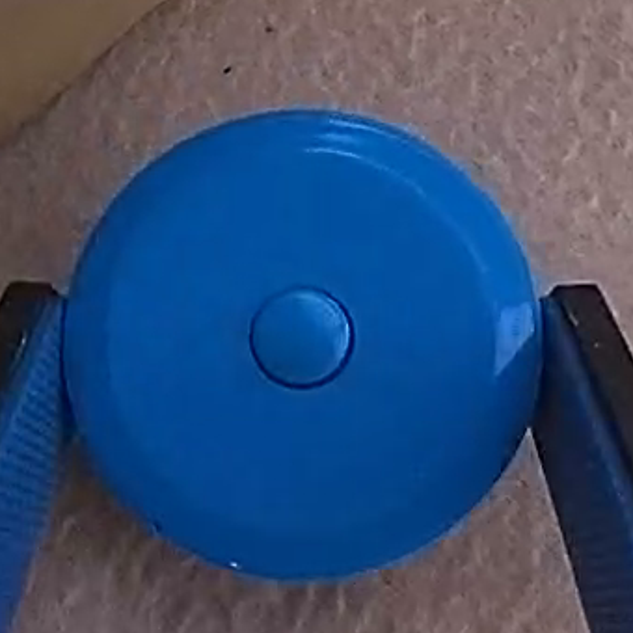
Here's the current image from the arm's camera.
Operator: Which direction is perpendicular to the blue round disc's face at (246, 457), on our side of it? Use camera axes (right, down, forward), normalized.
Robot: [-0.01, 0.02, -1.00]
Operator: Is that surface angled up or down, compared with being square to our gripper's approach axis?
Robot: Up.
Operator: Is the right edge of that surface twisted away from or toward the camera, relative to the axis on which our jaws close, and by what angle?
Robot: 2 degrees toward the camera.
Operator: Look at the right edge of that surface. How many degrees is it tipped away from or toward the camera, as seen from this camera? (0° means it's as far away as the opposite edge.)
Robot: 4 degrees toward the camera.
